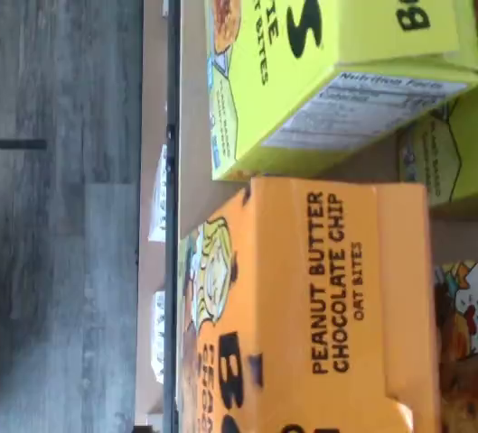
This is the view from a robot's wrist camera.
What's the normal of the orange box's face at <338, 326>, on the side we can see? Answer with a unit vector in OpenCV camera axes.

x=0.21, y=-0.14, z=-0.97

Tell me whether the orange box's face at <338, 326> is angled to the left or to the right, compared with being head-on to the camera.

to the right

